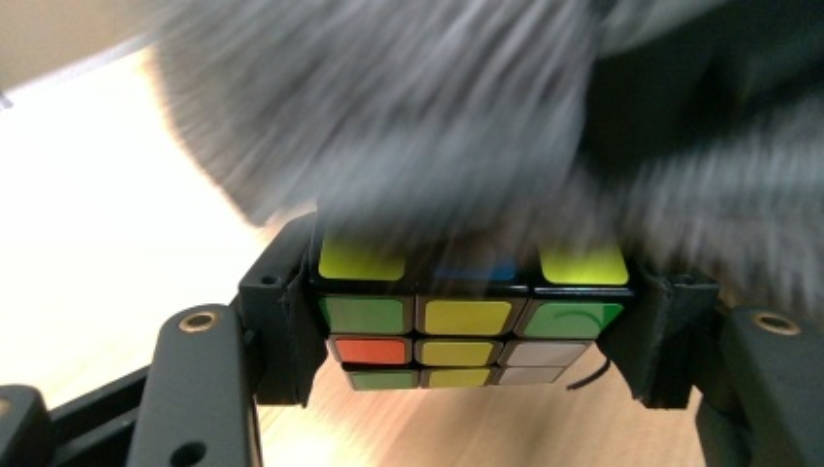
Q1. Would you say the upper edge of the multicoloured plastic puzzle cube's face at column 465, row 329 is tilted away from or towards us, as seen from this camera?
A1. Towards us

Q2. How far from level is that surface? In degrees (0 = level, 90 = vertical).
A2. 90 degrees

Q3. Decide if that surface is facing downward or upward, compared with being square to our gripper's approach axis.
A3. Downward

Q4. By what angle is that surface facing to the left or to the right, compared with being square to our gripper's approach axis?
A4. 0 degrees

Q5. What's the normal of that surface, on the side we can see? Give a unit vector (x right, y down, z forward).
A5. [0.01, 0.73, -0.68]

